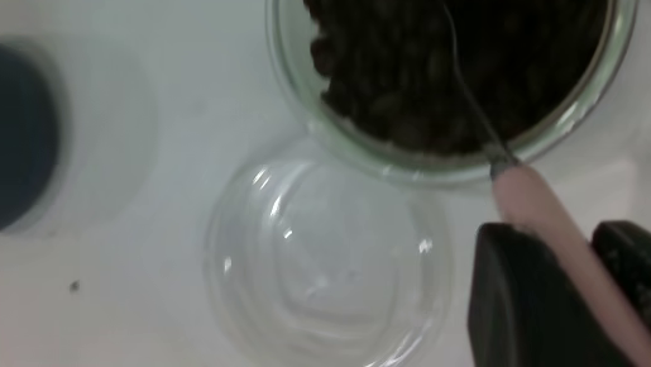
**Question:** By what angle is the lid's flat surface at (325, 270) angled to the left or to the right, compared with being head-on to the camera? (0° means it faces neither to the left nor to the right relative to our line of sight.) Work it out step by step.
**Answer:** Normal (right, down, forward): x=-0.46, y=0.06, z=-0.89
Result: 28° left.

